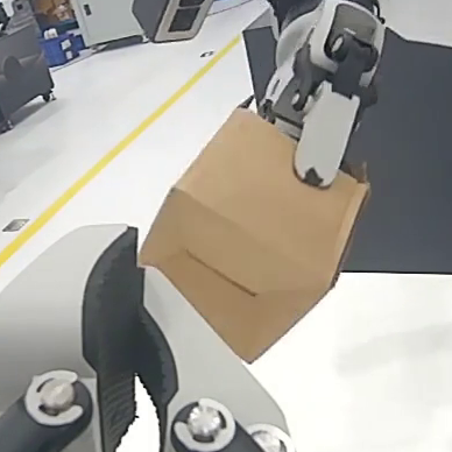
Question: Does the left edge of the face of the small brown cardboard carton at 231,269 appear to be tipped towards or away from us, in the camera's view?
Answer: away from us

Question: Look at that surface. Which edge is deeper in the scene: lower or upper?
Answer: the lower edge

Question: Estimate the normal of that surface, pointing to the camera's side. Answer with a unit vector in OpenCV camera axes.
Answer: [-0.35, 0.57, -0.75]

